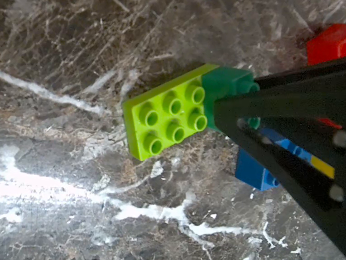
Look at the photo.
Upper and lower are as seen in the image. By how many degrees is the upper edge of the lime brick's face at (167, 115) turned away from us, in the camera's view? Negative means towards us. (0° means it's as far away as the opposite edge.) -18
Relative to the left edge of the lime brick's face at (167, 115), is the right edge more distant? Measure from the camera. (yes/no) Yes
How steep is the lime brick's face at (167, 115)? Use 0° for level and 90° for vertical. 5°
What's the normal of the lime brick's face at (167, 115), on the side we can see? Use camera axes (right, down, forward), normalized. x=0.62, y=0.28, z=-0.73
